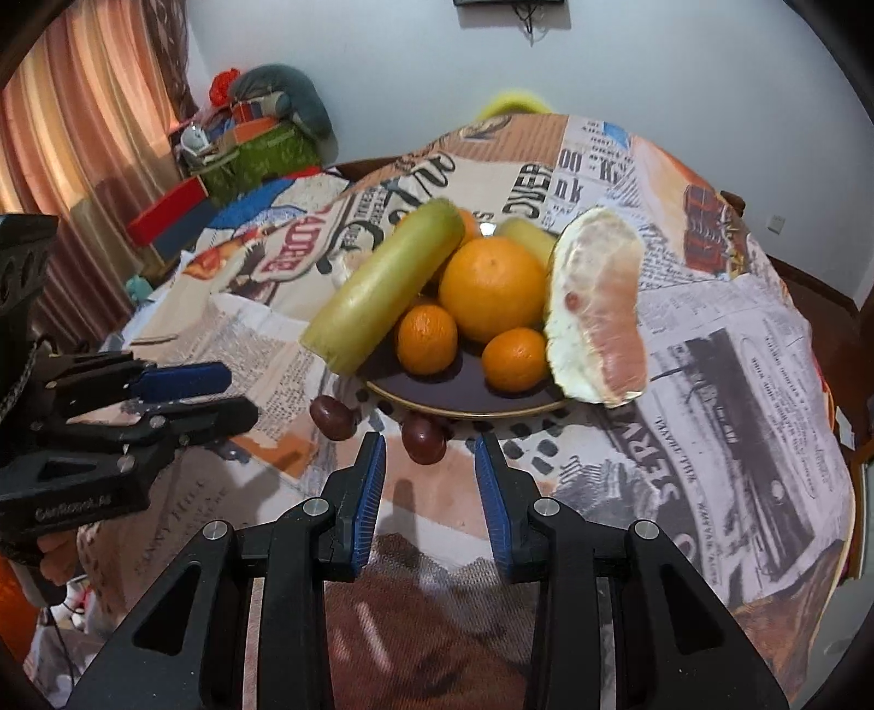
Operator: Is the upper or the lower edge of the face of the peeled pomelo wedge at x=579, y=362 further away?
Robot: Upper
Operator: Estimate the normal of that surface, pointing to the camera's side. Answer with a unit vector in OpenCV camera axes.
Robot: (-0.09, -0.31, -0.95)
